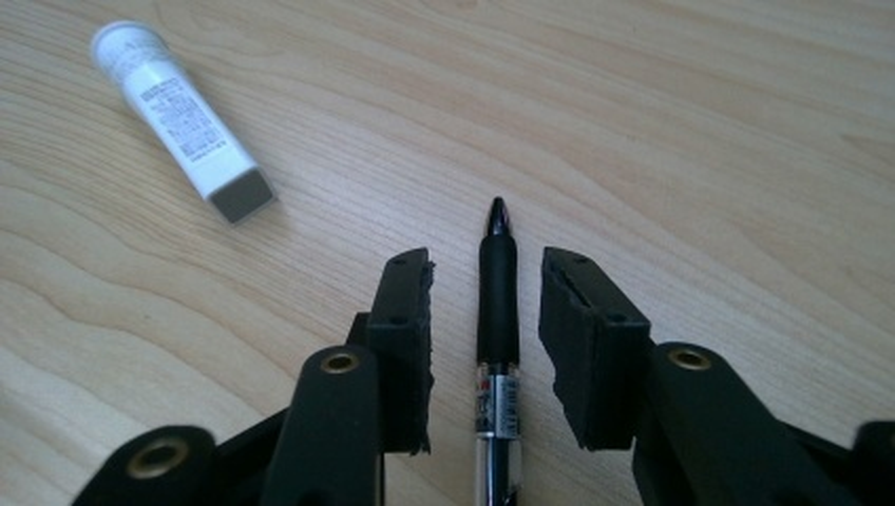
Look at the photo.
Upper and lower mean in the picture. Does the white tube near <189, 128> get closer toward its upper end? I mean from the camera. no
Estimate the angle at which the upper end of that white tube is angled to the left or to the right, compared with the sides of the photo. left by 40 degrees
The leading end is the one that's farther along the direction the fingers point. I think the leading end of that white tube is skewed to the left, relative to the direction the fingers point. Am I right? yes
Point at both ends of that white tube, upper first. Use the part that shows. <106, 26> and <257, 210>
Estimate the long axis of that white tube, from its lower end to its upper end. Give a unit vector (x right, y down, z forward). (-0.67, -0.68, 0.30)
